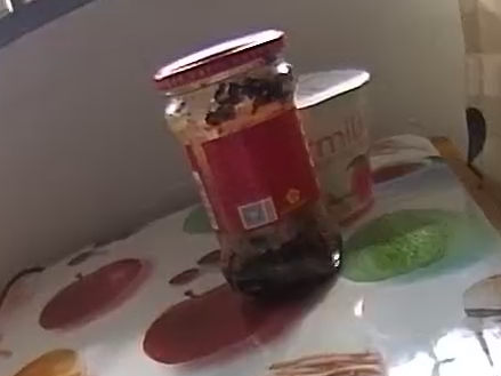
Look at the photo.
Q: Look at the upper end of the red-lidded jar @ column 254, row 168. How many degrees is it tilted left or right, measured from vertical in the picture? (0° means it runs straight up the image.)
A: 17 degrees left
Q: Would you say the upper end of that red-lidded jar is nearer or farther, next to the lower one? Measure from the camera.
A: nearer
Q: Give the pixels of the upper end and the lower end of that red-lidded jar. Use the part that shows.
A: column 216, row 44 and column 295, row 294
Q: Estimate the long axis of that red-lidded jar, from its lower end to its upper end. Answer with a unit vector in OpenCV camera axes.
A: [-0.32, -0.91, -0.26]
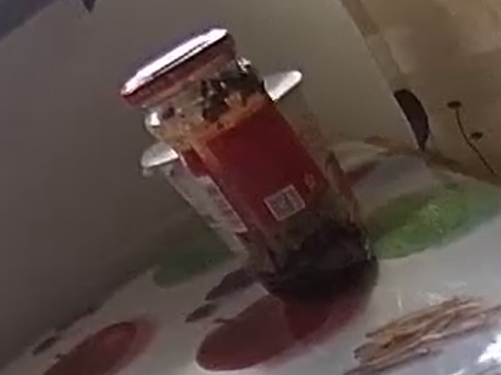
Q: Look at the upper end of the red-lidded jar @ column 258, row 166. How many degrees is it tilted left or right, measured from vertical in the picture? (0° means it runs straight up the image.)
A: 36 degrees left
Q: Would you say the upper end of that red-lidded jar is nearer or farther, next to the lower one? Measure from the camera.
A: nearer
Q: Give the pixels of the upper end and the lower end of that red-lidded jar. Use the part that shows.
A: column 166, row 50 and column 340, row 289
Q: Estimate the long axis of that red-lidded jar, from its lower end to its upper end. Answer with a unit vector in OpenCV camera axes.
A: [-0.54, -0.81, -0.23]
